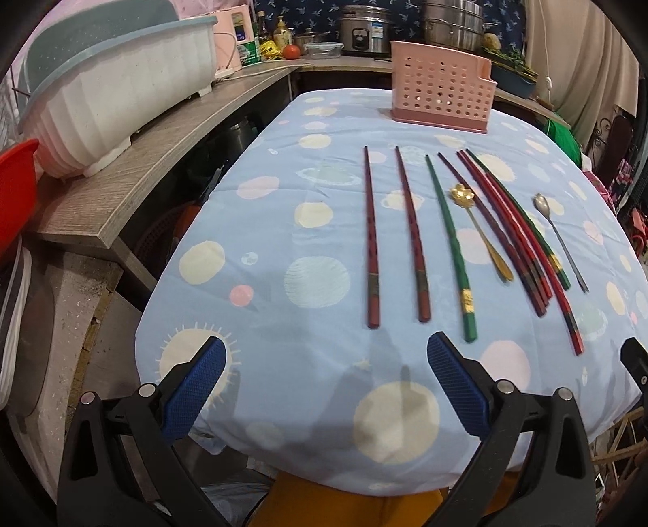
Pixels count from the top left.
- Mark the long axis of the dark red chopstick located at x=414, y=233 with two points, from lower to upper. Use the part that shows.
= x=425, y=322 and x=396, y=146
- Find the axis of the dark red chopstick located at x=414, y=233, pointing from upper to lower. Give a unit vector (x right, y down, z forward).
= x=-0.12, y=0.79, z=-0.60
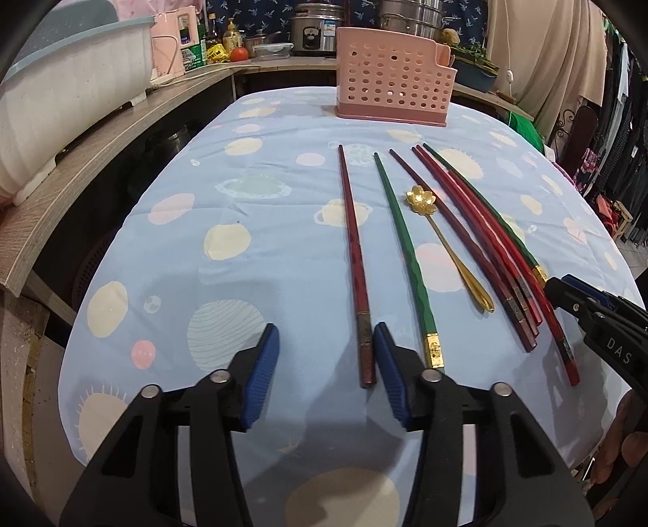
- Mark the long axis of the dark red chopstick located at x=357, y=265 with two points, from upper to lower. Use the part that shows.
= x=339, y=144 and x=369, y=387
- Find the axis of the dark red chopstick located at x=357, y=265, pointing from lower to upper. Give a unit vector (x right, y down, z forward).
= x=-0.02, y=-0.79, z=0.61
